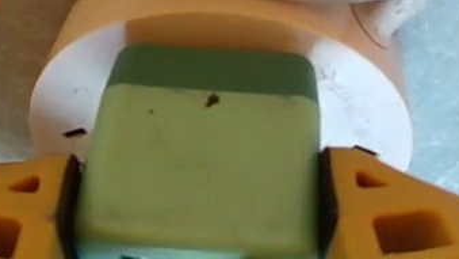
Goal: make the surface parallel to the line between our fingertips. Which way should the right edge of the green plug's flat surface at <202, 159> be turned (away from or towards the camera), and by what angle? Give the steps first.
Normal (right, down, forward): [0.04, -0.72, -0.70]
Line between the fingertips: [1.00, -0.02, 0.05]
Result: turn it 1° towards the camera
